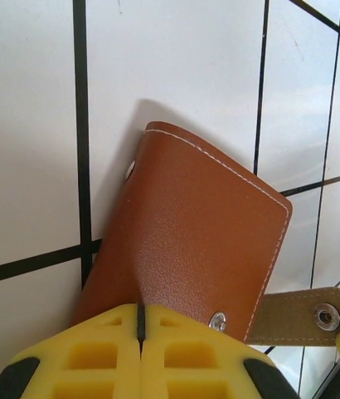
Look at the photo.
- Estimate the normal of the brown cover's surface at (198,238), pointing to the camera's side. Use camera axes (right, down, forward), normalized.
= (0.60, 0.10, -0.80)
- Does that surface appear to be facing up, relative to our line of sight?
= No
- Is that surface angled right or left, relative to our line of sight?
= Right
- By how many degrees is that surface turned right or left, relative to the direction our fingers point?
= Right by 33°
